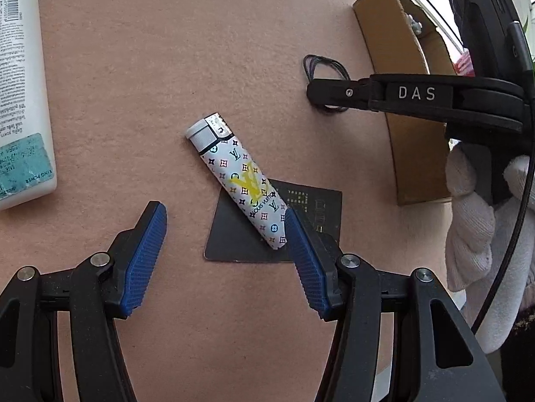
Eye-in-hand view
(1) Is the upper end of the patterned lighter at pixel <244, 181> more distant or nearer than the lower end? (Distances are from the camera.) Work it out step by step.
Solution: Ends: upper <199, 120>; lower <289, 241>
Axis, lower to upper (right, down, forward): x=-0.57, y=-0.77, z=-0.28
Result: Nearer.
